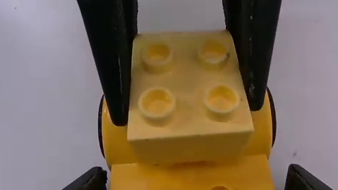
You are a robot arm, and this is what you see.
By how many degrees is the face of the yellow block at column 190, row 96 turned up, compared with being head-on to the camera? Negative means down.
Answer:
29
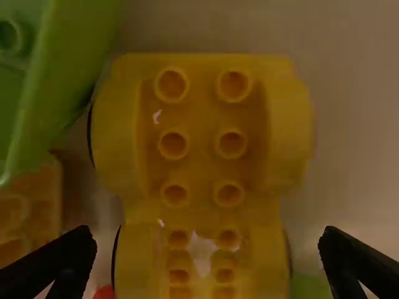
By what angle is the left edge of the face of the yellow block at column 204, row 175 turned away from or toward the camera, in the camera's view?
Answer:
Toward the camera by 1 degree
